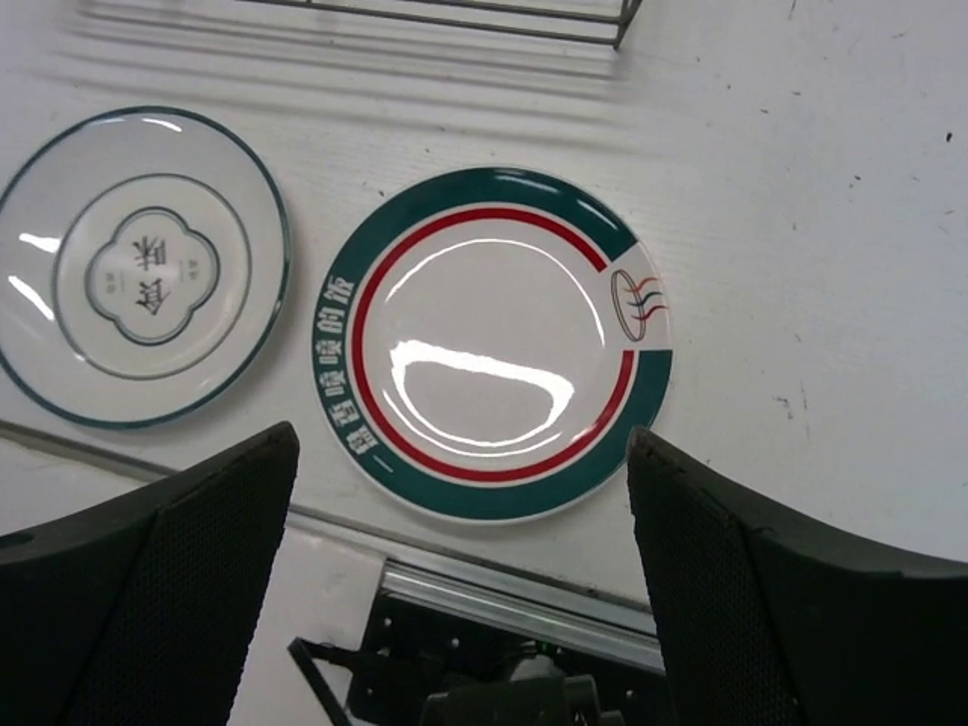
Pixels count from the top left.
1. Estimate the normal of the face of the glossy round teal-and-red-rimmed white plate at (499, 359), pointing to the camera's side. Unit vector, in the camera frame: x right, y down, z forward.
(-0.12, -0.12, -0.99)
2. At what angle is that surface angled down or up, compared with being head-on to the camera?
Up by 7 degrees
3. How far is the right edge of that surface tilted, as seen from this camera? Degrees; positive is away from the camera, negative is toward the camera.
-5
